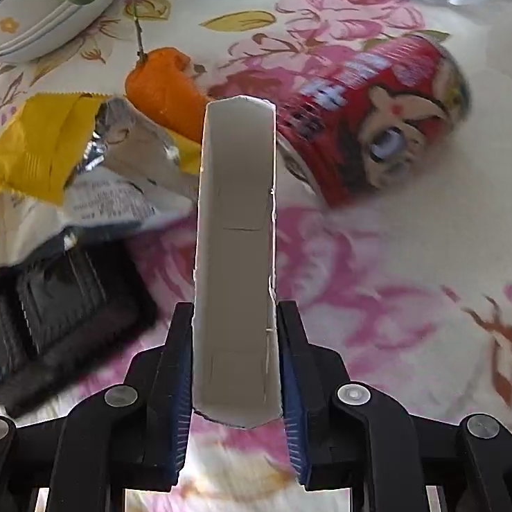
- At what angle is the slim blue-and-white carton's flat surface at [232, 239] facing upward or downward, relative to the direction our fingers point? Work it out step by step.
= Normal (right, down, forward): (0.13, -0.30, -0.95)
Fingers: (-0.04, -0.37, 0.93)
Result: 39 degrees up
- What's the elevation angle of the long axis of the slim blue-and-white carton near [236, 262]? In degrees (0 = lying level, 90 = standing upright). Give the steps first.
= Ends: lower [231, 428]; upper [241, 96]
Axis, upper to lower (right, down, forward): (-0.01, 0.95, -0.31)
Up: (-0.24, -0.33, -0.91)
Result: 2 degrees
